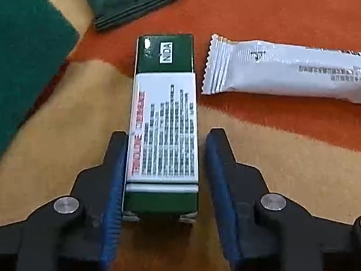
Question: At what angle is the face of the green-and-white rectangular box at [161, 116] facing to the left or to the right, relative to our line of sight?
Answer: 7 degrees to the left

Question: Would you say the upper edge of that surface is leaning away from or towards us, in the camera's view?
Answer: away from us

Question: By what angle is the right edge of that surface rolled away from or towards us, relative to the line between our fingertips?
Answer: 7 degrees towards us

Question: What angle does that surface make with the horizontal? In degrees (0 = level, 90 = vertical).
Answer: 1 degree

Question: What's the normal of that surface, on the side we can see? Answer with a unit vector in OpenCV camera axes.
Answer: x=-0.06, y=-0.44, z=-0.90

